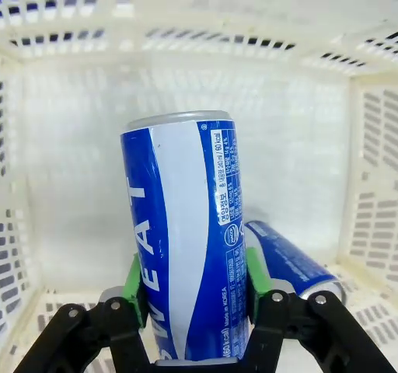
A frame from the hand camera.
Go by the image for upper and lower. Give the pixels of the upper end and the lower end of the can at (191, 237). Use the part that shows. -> (176, 113) and (206, 361)
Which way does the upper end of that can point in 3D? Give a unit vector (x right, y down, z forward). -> [-0.11, -0.99, -0.12]
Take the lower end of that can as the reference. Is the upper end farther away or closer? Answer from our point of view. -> closer
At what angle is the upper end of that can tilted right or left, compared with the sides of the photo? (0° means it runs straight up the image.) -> 7 deg left
